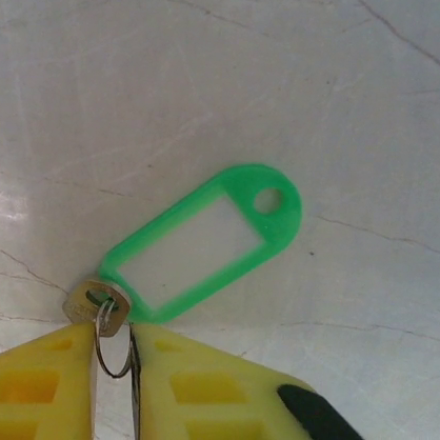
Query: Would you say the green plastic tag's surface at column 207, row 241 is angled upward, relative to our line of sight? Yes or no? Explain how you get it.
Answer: Normal (right, down, forward): (0.20, 0.44, -0.87)
Result: no
